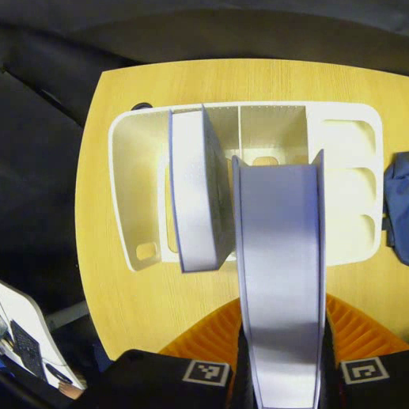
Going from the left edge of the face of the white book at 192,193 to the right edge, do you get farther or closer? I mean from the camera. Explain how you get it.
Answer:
Normal (right, down, forward): (-0.18, -0.05, -0.98)
Result: Closer
